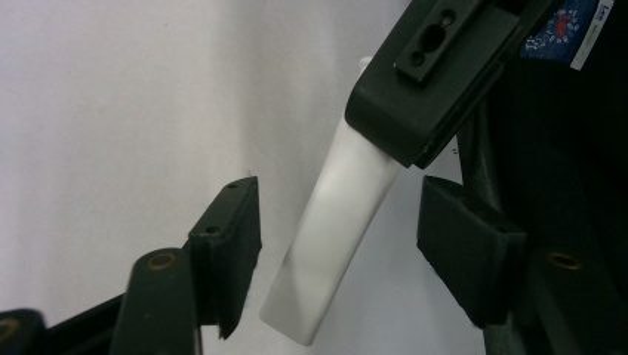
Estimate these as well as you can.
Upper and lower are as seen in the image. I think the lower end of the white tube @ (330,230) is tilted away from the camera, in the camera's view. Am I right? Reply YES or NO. YES
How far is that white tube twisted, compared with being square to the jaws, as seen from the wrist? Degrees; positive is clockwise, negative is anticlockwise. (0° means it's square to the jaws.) 23
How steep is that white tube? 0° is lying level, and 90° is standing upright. 23°
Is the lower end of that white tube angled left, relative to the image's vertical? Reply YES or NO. YES
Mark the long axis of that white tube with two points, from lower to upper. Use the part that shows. (282,334) and (375,133)
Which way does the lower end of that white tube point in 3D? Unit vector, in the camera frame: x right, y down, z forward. x=-0.39, y=0.90, z=0.21
